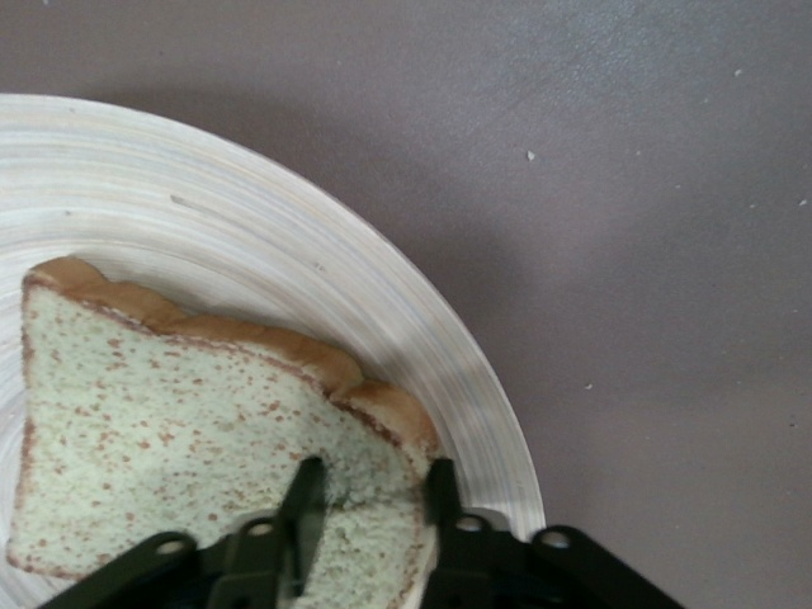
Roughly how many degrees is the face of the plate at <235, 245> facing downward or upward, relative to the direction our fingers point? down by 23°
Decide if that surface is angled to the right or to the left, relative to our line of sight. left
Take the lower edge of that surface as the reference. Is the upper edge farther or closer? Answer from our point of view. closer
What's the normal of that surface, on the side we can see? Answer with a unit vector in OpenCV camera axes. x=-0.20, y=0.48, z=-0.85
